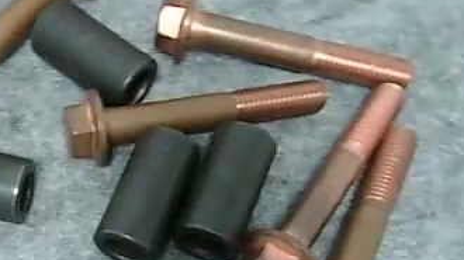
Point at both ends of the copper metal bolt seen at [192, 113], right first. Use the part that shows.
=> [328, 94] and [66, 131]
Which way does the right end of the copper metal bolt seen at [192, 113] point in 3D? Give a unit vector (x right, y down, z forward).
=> [0.91, -0.10, 0.39]
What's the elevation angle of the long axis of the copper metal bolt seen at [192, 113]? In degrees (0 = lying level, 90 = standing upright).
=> 7°.
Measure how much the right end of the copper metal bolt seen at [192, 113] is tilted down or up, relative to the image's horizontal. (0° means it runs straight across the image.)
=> Up by 8°.
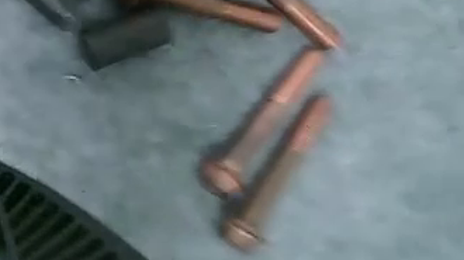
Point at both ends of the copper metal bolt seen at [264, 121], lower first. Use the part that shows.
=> [213, 193] and [317, 47]
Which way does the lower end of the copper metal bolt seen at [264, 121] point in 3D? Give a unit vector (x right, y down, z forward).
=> [-0.55, 0.78, -0.30]
